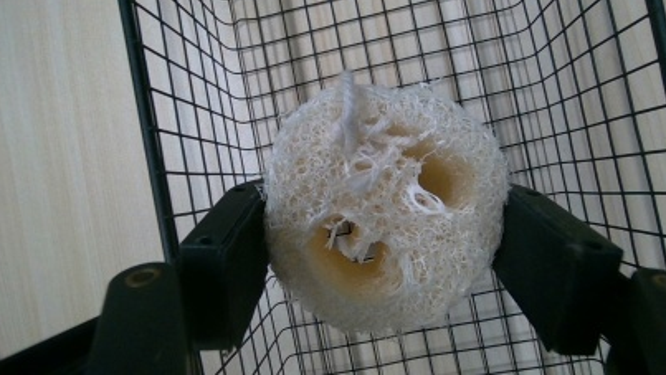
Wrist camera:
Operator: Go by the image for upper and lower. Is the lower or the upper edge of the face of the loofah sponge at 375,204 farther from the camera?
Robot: lower
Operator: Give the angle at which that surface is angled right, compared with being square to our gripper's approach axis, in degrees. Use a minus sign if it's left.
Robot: 2
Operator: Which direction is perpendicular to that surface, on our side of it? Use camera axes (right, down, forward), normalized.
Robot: [0.01, 0.18, -0.98]
